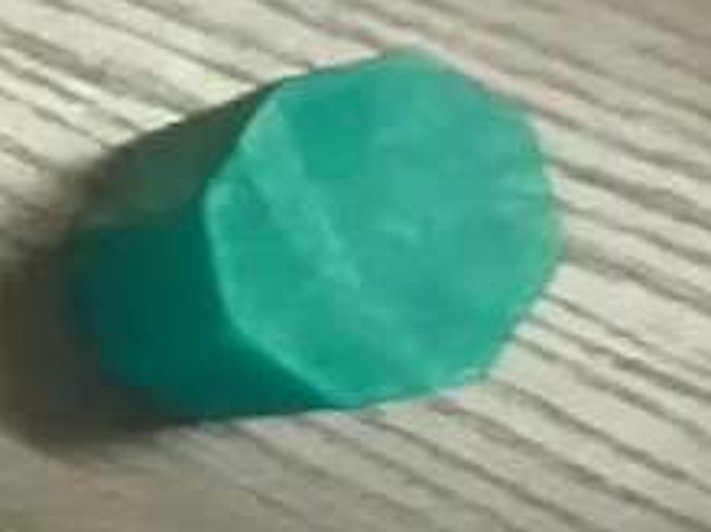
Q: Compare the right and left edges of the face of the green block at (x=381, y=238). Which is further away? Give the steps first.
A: Normal (right, down, forward): x=0.37, y=-0.08, z=-0.93
Result: Right
